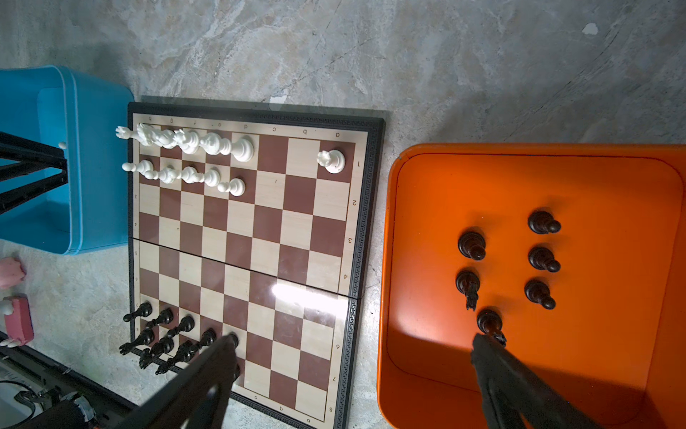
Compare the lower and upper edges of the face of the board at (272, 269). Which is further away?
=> Lower
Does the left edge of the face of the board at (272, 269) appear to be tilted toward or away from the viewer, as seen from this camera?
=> Away
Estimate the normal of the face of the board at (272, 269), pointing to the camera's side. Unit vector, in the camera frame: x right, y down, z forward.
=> (-0.32, 0.11, -0.94)
